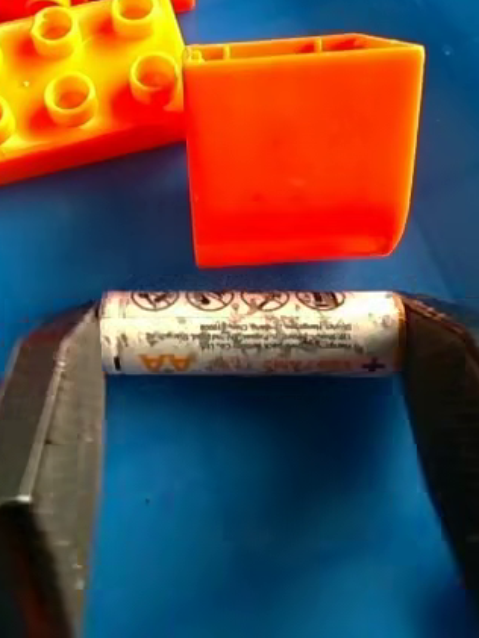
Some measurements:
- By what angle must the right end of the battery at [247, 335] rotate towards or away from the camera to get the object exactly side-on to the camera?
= turn it 5 degrees towards the camera
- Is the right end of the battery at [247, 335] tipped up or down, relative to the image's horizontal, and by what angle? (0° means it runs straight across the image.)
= 0 degrees
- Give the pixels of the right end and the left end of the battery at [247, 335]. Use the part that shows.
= [404, 335] and [99, 334]
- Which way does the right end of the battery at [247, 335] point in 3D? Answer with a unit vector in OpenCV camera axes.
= x=1.00, y=0.00, z=0.07
